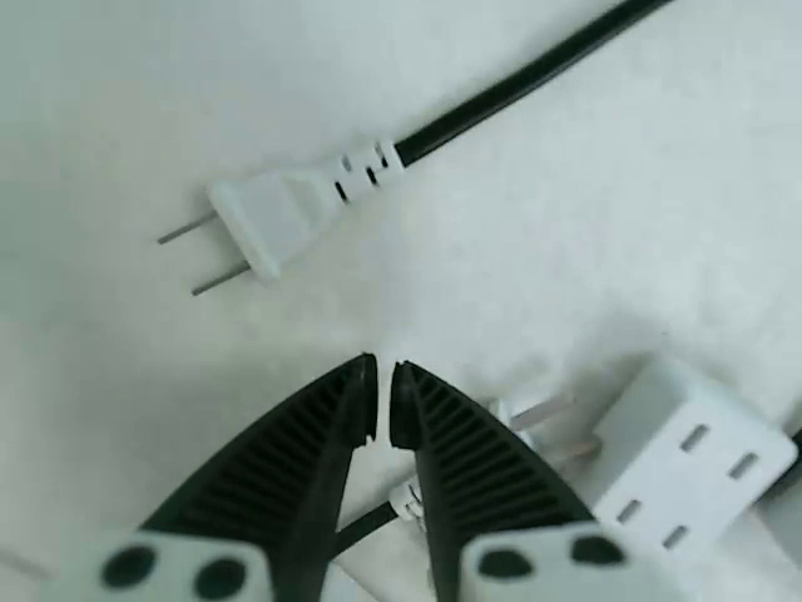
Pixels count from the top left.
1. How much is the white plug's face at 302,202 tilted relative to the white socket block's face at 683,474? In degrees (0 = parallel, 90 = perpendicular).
5°
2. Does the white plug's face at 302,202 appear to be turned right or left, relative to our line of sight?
left
